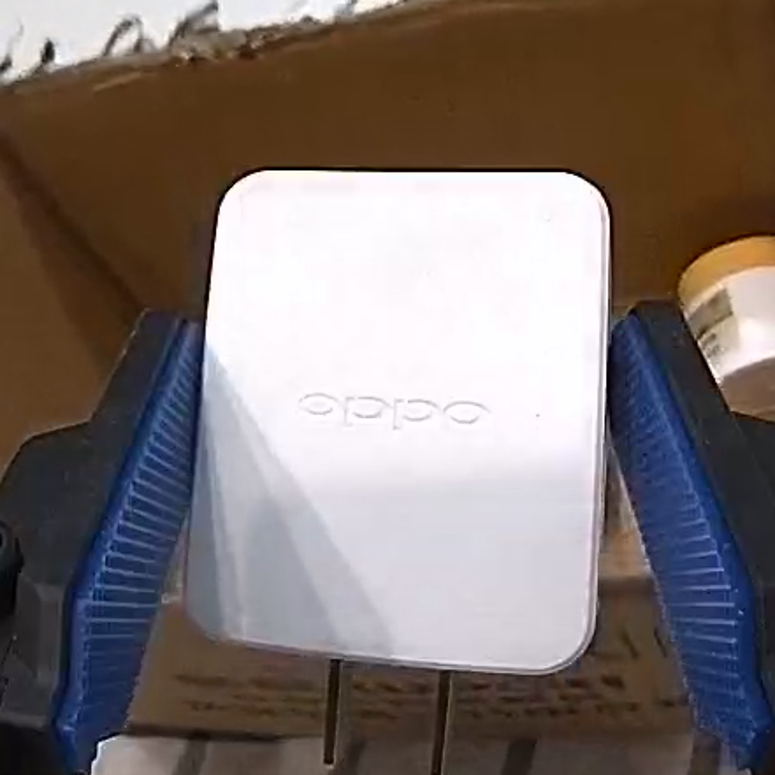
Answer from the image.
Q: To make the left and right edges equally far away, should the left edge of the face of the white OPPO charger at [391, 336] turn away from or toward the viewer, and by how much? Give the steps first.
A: Normal (right, down, forward): [-0.14, -0.23, -0.96]
Result: Turn it toward the viewer by 8 deg
